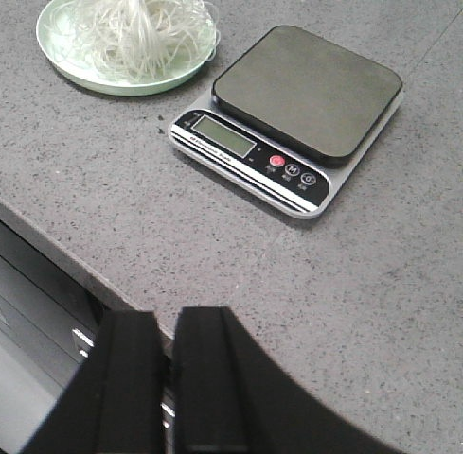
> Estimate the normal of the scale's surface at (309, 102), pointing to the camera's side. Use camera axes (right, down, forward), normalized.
x=0.18, y=-0.54, z=-0.82
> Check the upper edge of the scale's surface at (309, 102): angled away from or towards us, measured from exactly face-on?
Away
